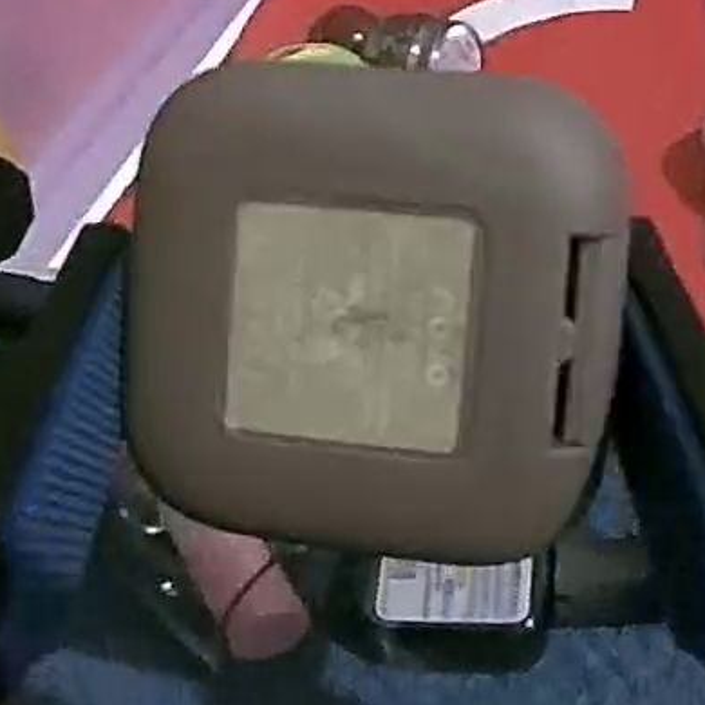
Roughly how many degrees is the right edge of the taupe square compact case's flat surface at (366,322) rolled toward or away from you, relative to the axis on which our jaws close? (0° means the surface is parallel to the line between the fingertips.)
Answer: Toward by 12°.
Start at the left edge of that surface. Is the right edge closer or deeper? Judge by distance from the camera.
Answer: Closer.
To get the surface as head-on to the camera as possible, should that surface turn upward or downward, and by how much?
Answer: Turn it up by 8°.
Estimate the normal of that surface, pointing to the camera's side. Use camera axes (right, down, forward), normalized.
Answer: (-0.21, 0.16, -0.96)
